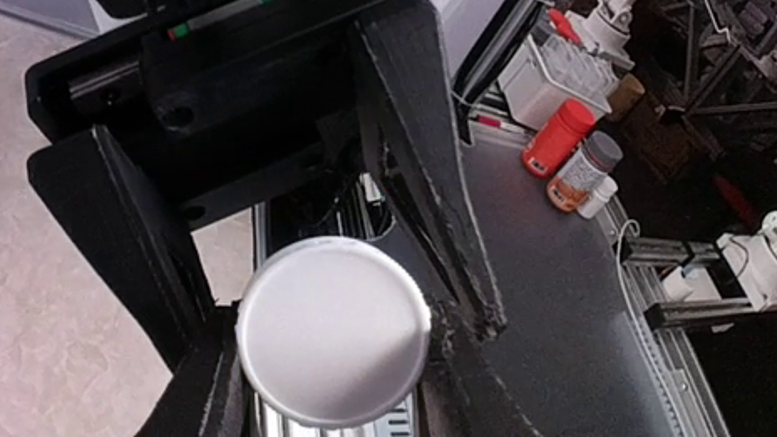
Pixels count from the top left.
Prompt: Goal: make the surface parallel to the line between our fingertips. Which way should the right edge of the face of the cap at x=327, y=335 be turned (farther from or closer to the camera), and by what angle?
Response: Turn it closer to the camera by 2 degrees

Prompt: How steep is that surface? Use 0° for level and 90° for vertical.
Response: 40 degrees

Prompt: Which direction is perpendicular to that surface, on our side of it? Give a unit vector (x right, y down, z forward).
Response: (0.13, -0.10, -0.99)

